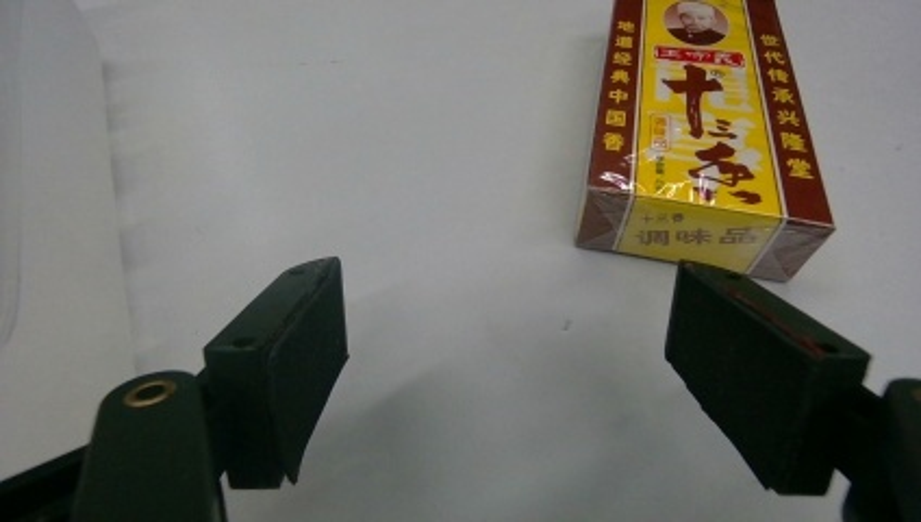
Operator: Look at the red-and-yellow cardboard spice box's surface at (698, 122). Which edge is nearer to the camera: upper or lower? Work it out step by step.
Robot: Normal (right, down, forward): (-0.04, -0.59, -0.81)
Result: Lower
